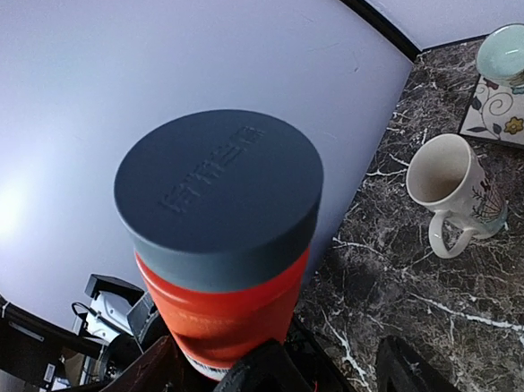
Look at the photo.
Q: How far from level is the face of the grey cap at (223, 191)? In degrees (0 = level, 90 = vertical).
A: 57°
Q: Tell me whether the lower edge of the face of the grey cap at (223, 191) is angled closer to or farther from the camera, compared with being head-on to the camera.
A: closer
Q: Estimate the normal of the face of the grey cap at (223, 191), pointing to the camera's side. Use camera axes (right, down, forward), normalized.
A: x=-0.02, y=-0.65, z=-0.76
